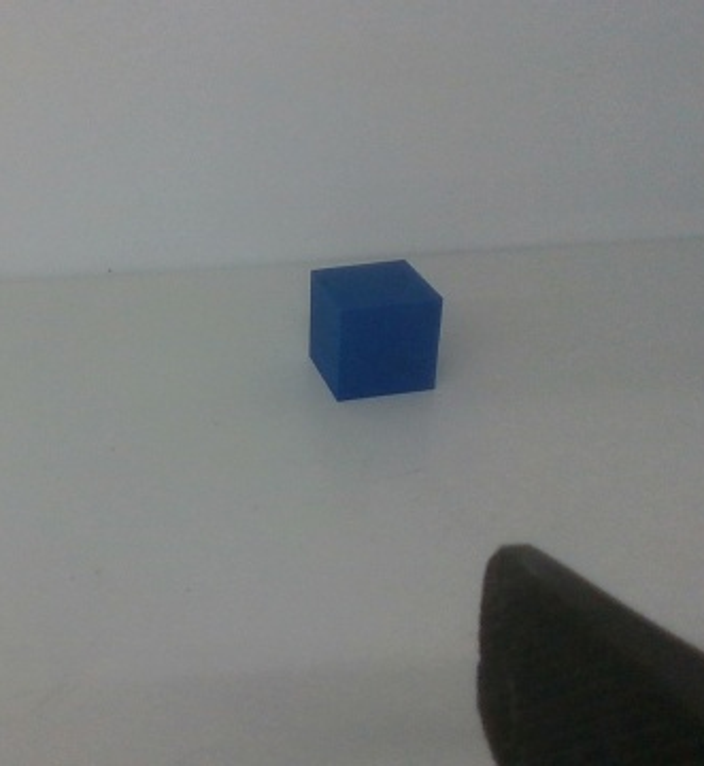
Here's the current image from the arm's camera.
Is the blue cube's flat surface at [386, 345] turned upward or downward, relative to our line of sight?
down
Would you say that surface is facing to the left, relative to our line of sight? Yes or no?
no
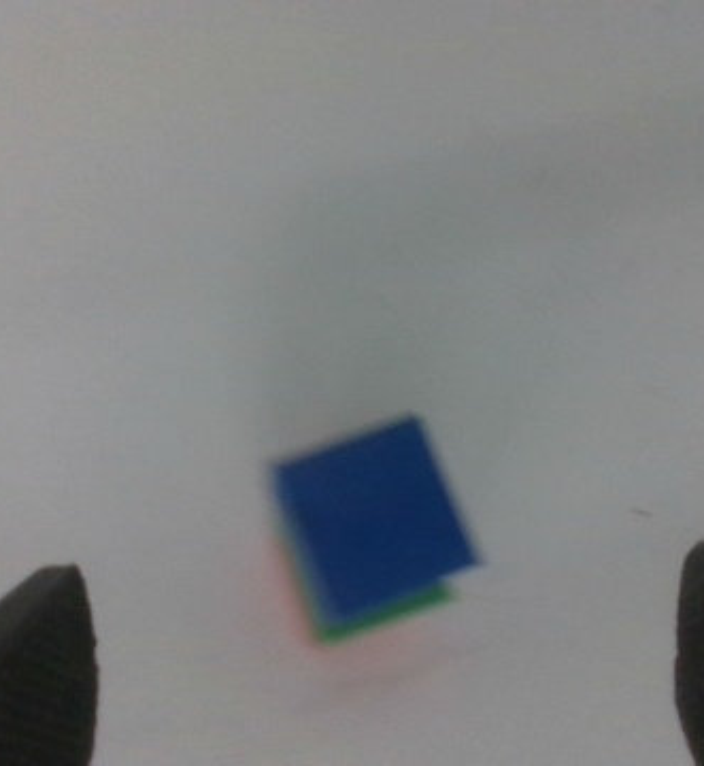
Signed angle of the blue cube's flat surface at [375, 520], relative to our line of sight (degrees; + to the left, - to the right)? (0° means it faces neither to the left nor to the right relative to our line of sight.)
-6
